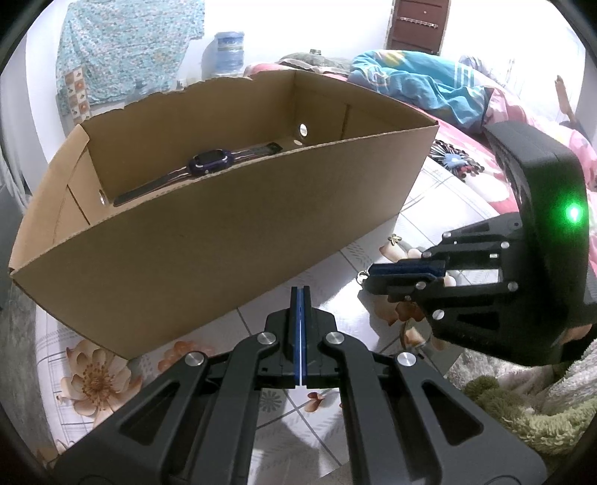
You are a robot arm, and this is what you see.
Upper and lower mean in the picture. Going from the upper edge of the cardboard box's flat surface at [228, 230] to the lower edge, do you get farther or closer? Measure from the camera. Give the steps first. Normal (right, down, forward): (0.57, 0.69, -0.45)
Result: farther
